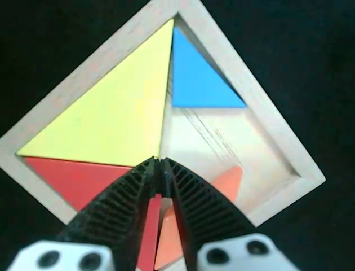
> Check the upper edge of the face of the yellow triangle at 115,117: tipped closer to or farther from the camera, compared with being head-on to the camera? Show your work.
Normal (right, down, forward): x=0.03, y=0.25, z=-0.97
Result: Closer.
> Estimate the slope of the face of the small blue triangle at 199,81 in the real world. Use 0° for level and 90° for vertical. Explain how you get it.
Normal (right, down, forward): x=0.03, y=0.20, z=-0.98
Up: x=0.06, y=0.27, z=-0.96
Result: 5 deg.
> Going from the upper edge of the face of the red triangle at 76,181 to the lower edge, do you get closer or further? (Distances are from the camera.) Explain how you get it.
Normal (right, down, forward): x=0.03, y=0.27, z=-0.96
Result: Further.
